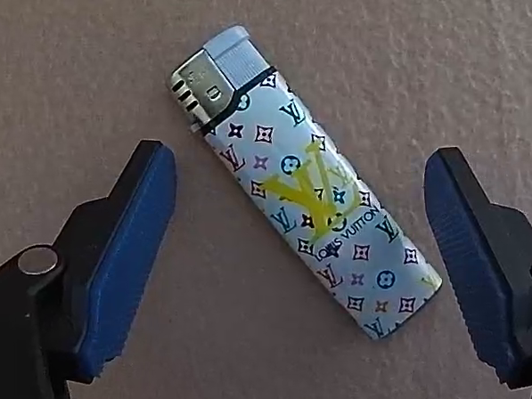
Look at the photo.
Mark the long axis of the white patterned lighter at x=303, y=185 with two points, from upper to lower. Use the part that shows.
x=199, y=45 and x=412, y=319
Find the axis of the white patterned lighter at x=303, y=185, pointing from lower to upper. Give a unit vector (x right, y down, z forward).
x=-0.60, y=-0.79, z=-0.10
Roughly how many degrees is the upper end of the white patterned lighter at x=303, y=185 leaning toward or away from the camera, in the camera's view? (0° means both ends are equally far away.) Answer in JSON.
{"direction": "toward", "degrees": 8}
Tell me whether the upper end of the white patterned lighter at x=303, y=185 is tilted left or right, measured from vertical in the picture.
Left.
